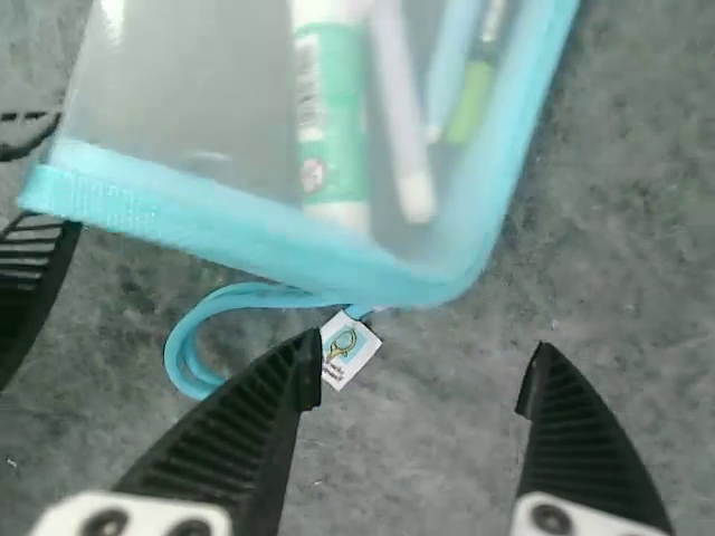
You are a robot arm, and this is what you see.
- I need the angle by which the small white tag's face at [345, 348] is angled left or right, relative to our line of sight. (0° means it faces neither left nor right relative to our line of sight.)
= 1 degree left
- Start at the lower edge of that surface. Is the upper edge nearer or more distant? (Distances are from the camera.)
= nearer
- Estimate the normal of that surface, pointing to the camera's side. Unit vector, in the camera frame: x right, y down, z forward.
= (0.00, 0.28, -0.96)
